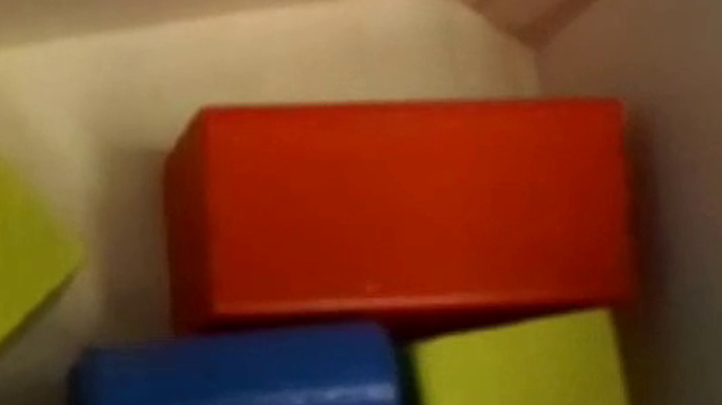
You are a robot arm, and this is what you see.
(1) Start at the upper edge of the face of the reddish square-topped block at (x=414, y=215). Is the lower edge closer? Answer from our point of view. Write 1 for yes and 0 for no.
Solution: 1
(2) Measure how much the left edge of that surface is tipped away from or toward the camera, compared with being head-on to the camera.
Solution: 20 degrees toward.
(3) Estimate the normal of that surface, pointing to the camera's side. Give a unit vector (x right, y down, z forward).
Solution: [0.30, -0.23, -0.92]
